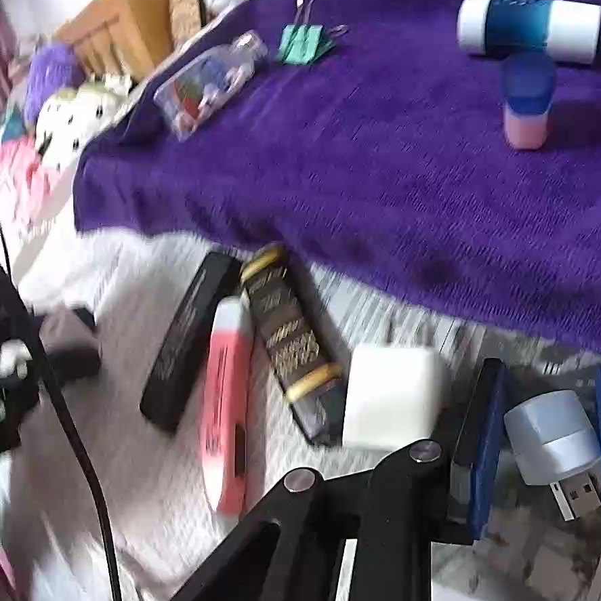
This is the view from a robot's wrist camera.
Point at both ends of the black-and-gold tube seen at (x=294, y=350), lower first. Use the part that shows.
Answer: (x=338, y=446) and (x=260, y=250)
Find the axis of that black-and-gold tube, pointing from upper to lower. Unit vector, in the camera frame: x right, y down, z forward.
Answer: x=0.31, y=0.74, z=-0.59
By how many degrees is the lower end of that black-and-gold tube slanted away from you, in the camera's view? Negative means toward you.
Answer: -33
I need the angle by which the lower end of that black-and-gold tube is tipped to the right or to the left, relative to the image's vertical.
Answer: To the right by 22°.
